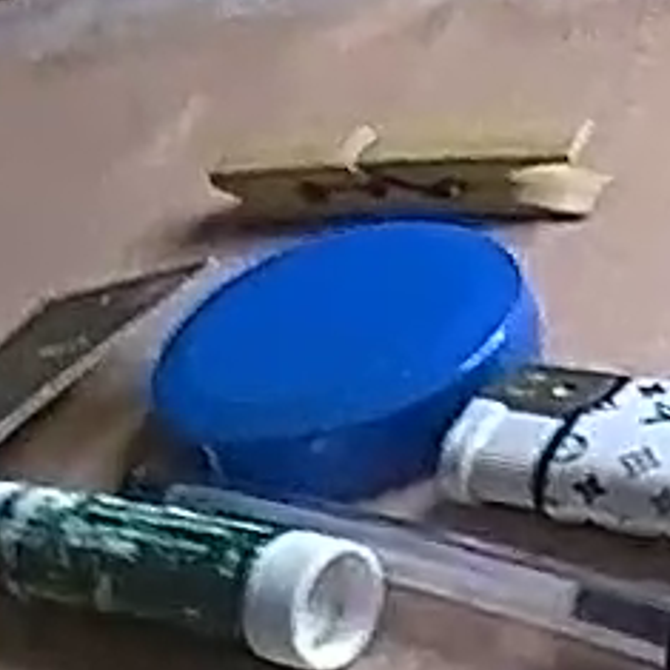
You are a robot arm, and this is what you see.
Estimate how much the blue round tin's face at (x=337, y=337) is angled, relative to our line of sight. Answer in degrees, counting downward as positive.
-54
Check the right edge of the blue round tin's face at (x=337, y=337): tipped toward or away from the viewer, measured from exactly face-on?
toward the viewer
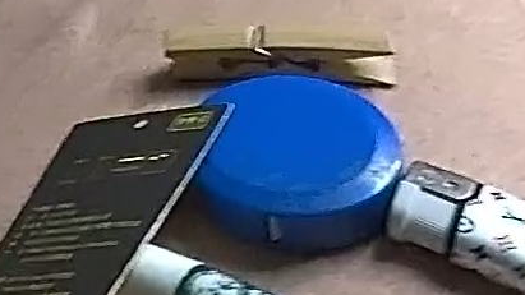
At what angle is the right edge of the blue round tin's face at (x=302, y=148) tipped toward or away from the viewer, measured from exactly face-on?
4 deg toward the viewer
